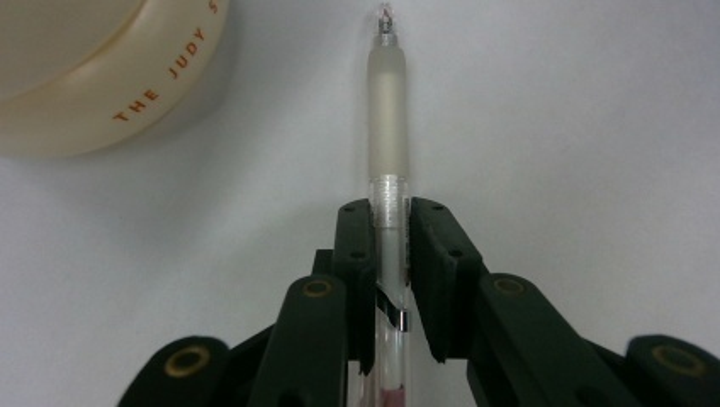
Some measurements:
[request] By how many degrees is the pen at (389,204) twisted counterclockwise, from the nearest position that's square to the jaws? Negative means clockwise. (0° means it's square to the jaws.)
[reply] 2
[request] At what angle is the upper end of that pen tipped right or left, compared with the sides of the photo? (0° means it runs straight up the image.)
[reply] 2 degrees left
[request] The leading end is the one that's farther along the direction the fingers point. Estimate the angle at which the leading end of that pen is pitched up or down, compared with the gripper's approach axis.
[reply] 65 degrees up
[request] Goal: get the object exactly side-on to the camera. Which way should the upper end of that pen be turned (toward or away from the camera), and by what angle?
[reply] Turn it 8 degrees toward the camera
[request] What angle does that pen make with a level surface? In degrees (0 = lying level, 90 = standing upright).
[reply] 0 degrees
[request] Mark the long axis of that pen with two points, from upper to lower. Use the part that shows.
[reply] (383,4) and (395,405)
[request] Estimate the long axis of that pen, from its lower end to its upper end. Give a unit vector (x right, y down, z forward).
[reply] x=-0.02, y=-0.99, z=0.11
